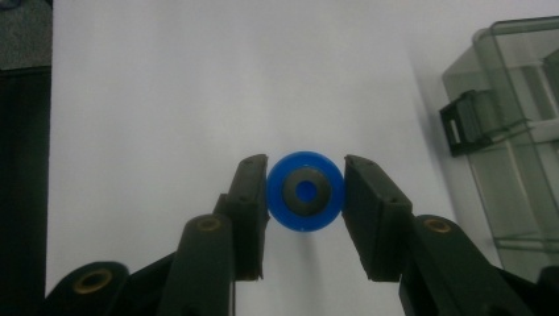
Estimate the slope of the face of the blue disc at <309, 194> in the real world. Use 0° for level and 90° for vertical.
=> 17 degrees
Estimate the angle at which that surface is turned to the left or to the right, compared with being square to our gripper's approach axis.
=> to the left by 5 degrees
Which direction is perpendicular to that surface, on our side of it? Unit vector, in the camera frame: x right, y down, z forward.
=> [-0.07, 0.02, -1.00]
